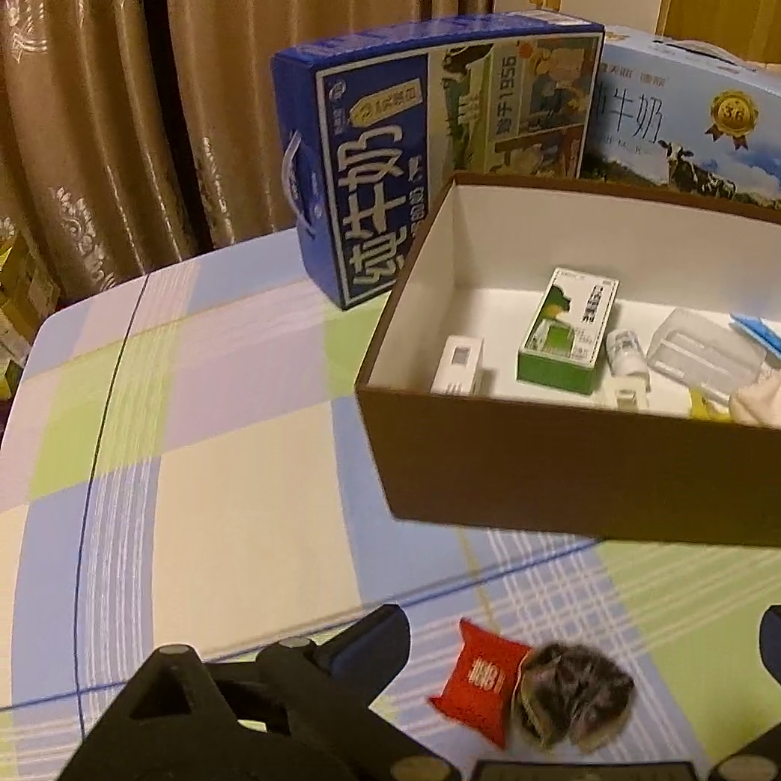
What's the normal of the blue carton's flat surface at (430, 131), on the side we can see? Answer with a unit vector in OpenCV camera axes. [0.51, 0.58, -0.64]
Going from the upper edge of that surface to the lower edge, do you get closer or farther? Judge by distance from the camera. farther
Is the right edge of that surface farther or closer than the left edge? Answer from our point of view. farther
